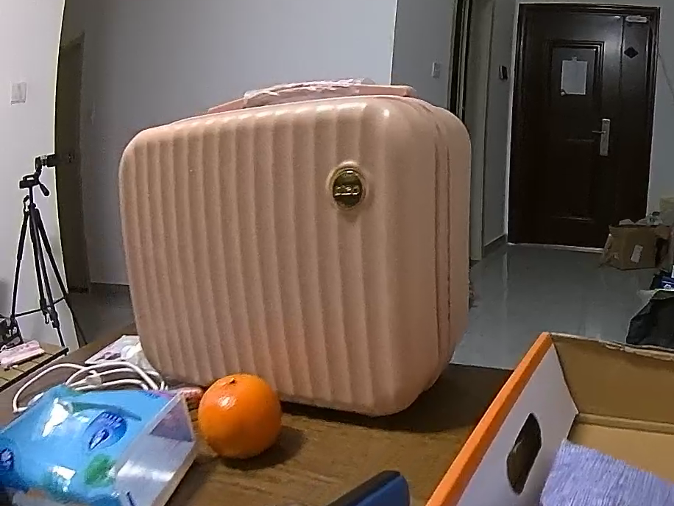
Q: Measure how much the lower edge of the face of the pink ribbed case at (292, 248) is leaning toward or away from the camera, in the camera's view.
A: 14° away
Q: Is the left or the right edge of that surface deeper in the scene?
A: left
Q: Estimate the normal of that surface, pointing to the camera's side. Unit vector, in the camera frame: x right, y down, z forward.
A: (-0.48, 0.20, -0.85)
